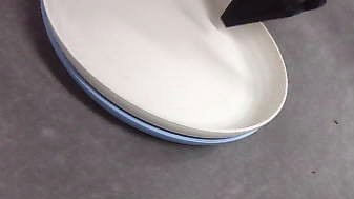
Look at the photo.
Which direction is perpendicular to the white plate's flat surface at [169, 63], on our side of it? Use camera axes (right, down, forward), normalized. x=0.37, y=-0.59, z=-0.72
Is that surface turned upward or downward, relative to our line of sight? upward
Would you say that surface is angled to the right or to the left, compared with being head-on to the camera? to the right
